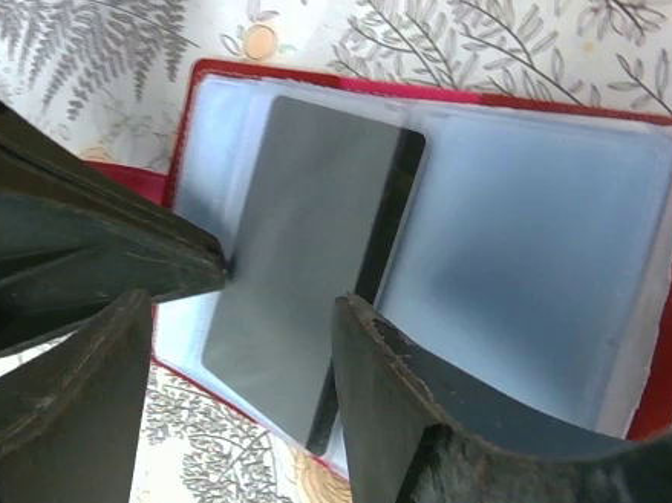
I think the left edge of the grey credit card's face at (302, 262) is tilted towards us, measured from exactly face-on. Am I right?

no

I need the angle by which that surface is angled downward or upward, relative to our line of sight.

1 degree upward

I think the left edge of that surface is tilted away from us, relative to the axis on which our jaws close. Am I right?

yes

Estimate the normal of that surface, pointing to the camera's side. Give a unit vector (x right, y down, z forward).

[-0.58, -0.03, -0.82]

